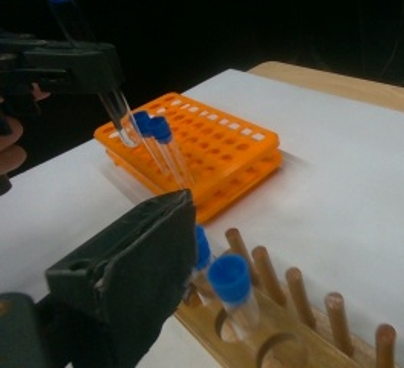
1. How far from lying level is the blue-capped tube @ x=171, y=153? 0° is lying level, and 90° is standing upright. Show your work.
Ends: upper x=154, y=117; lower x=188, y=188
Axis, lower to upper (right, down, forward): [-0.27, -0.66, -0.70]
Up: [-0.36, -0.74, -0.56]
Result: 79°.
